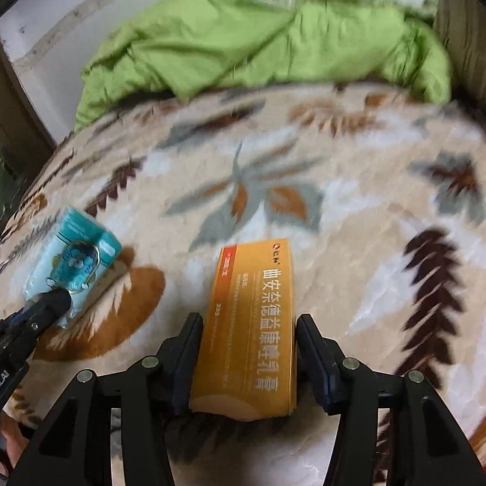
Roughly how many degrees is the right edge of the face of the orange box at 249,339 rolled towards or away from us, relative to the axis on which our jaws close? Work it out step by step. Normal (right, down, forward): x=-0.24, y=-0.74, z=-0.63
Line between the fingertips: x=1.00, y=0.00, z=-0.02
Result: 13° towards
